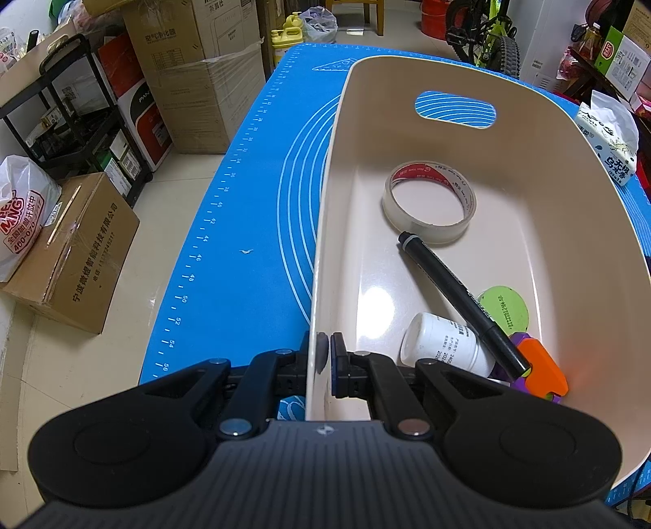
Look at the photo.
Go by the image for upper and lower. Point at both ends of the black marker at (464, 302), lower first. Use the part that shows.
(522, 375) and (401, 233)
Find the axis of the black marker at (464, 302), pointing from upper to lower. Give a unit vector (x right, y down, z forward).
x=0.40, y=0.65, z=-0.65
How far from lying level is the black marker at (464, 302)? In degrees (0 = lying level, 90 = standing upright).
15 deg
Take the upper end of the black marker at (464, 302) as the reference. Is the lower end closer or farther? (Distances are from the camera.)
closer
